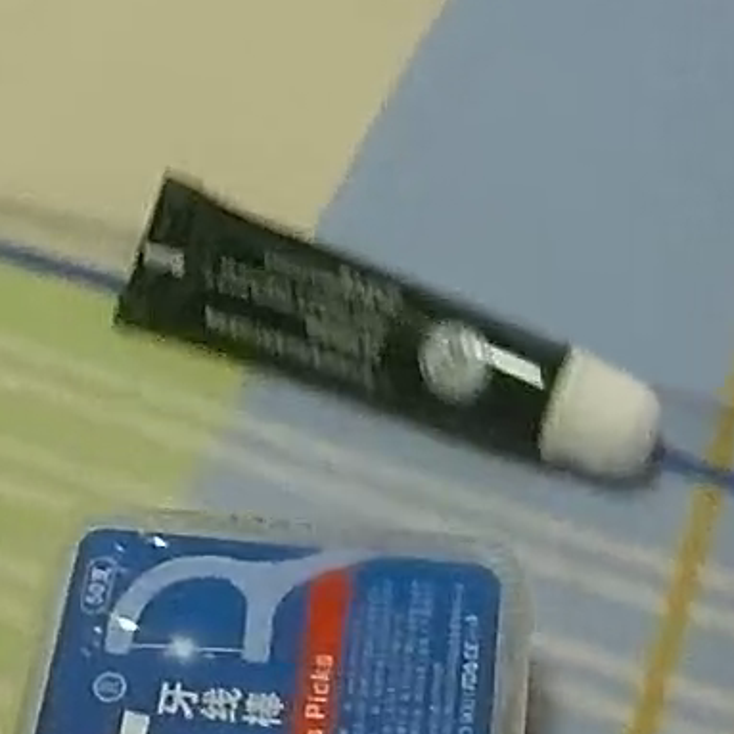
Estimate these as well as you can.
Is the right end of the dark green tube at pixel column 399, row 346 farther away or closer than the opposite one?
closer

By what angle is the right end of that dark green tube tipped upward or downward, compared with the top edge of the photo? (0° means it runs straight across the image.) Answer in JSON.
{"direction": "down", "degrees": 21}

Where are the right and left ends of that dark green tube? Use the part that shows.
column 662, row 451 and column 134, row 248

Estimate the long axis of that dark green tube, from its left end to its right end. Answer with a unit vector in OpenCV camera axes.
(0.89, 0.35, -0.29)

